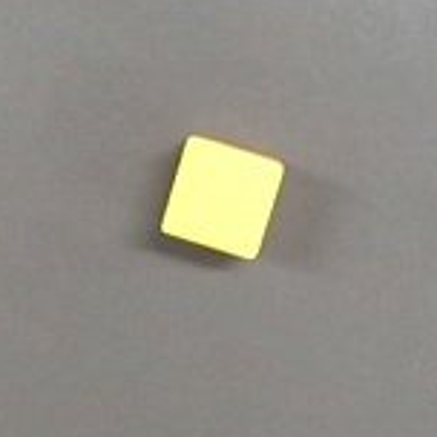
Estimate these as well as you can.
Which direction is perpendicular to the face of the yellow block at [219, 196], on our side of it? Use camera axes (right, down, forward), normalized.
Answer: [0.02, 0.09, -1.00]
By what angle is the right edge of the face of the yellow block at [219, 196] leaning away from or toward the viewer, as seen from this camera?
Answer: 1 deg away.
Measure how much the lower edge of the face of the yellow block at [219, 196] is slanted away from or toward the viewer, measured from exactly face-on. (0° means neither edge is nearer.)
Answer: 4 deg away.
